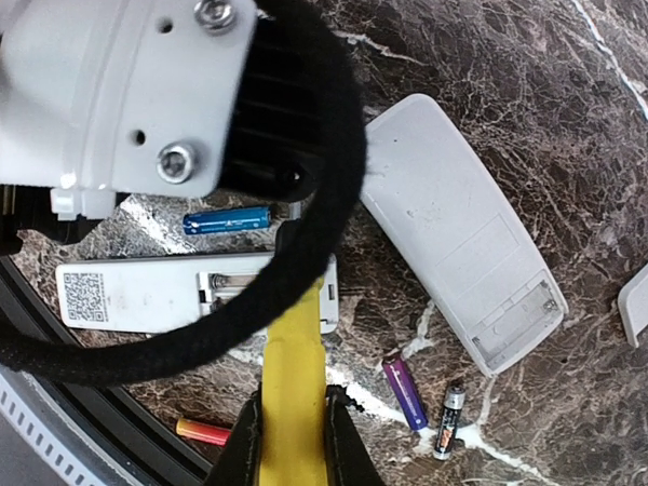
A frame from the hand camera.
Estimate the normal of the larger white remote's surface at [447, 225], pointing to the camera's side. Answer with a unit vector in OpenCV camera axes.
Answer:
(-0.05, 0.07, -1.00)
